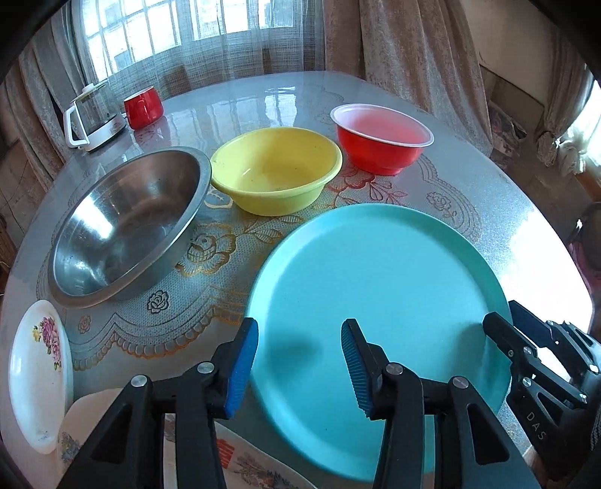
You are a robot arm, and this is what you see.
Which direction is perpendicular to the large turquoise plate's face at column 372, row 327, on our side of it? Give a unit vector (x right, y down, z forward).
[0.02, -0.60, -0.80]
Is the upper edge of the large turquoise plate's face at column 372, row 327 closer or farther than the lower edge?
Farther
